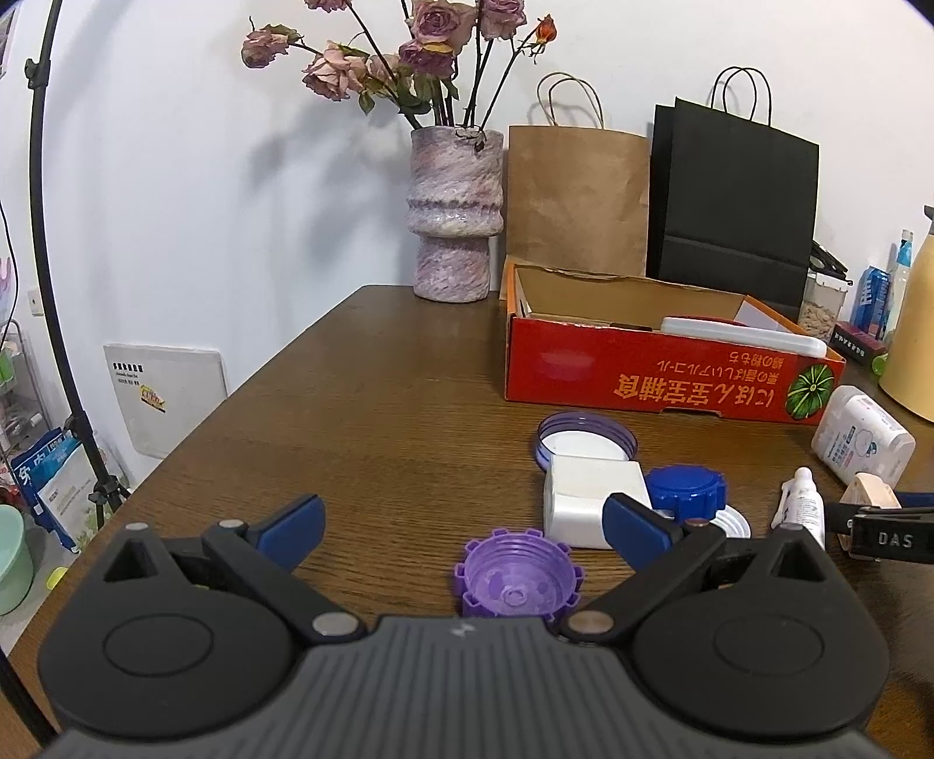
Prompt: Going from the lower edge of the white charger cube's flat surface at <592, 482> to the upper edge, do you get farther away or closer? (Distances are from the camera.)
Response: farther away

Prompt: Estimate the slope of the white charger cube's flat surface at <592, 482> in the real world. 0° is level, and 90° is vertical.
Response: 1 degree

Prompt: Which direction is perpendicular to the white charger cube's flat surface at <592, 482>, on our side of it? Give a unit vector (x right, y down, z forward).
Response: [0.05, -0.89, -0.45]

